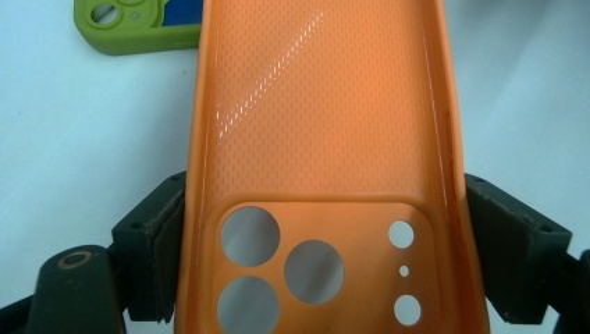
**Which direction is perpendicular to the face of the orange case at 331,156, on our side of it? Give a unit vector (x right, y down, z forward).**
x=0.04, y=-0.22, z=-0.98

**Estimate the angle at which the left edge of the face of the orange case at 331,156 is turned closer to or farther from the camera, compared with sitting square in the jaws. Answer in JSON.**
{"direction": "closer", "degrees": 2}

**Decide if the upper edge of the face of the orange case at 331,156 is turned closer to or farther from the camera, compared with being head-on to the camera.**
Farther

